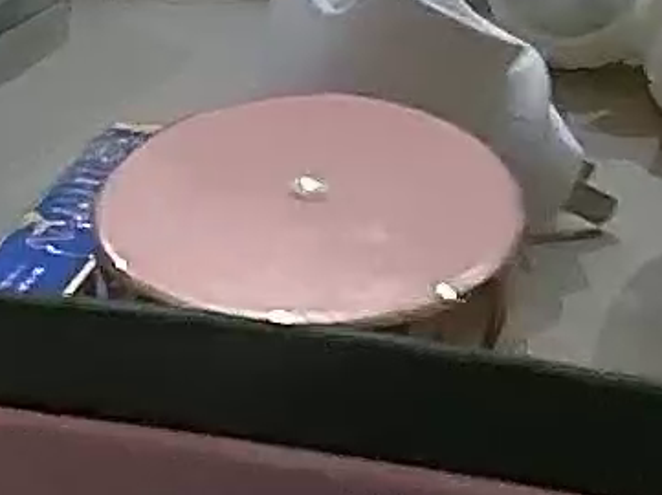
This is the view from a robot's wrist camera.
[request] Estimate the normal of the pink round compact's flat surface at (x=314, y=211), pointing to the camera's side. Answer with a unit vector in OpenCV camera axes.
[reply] x=-0.02, y=-0.78, z=-0.62
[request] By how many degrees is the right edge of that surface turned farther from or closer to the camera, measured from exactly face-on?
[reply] 3° closer.
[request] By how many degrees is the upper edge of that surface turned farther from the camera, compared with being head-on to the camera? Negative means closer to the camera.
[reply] 53
